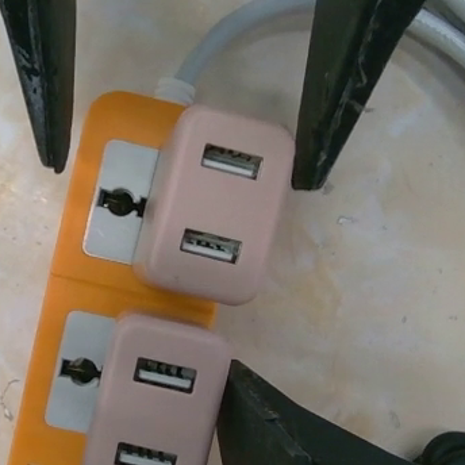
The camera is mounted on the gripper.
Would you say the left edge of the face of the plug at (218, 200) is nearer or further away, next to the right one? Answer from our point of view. nearer
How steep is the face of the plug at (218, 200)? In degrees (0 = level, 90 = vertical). 4°
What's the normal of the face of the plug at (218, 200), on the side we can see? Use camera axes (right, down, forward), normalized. x=0.17, y=-0.06, z=-0.98
